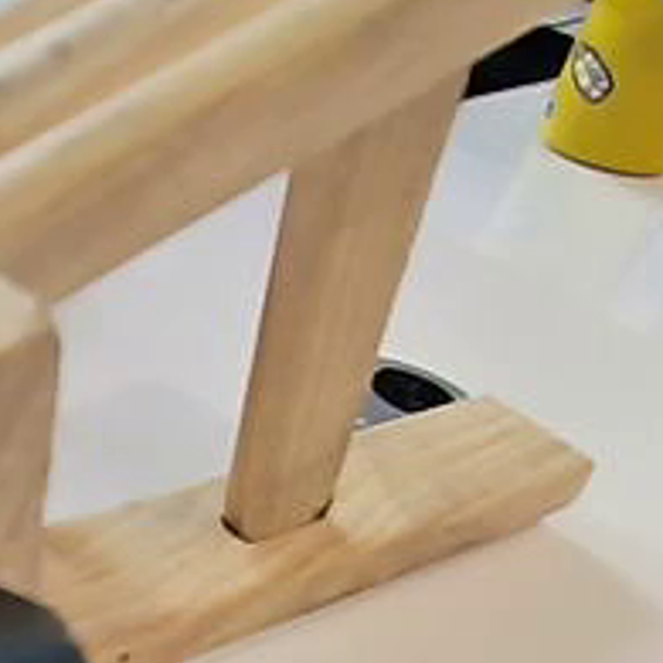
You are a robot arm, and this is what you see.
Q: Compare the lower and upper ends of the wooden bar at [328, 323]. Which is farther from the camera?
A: the lower end
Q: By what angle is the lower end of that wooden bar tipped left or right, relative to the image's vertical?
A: left by 18°
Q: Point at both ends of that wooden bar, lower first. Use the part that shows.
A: [257, 540] and [410, 73]
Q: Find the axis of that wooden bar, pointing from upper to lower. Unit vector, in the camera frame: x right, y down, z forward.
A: x=-0.23, y=0.84, z=0.49
